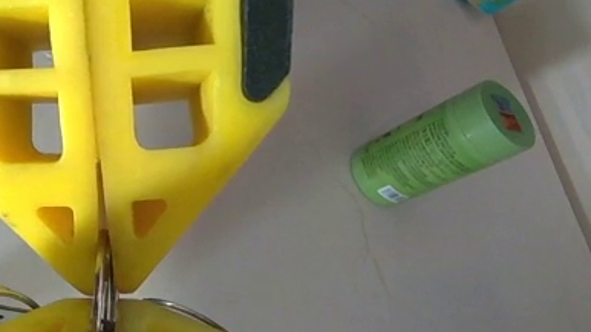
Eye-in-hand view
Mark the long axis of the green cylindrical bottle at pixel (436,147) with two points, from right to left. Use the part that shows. (523,106) and (357,185)
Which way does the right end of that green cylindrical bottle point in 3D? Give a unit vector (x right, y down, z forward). x=0.68, y=-0.40, z=-0.62
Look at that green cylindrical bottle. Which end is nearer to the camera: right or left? the right end
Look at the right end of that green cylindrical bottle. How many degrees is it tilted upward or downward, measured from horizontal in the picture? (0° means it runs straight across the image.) 25° upward
